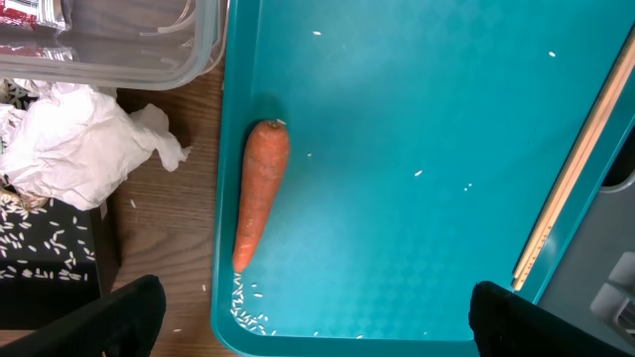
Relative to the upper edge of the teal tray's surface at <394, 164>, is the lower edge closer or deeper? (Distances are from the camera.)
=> Deeper
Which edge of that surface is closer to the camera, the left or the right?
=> Left
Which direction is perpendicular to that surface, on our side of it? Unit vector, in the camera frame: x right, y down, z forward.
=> [0.10, 0.39, -0.92]
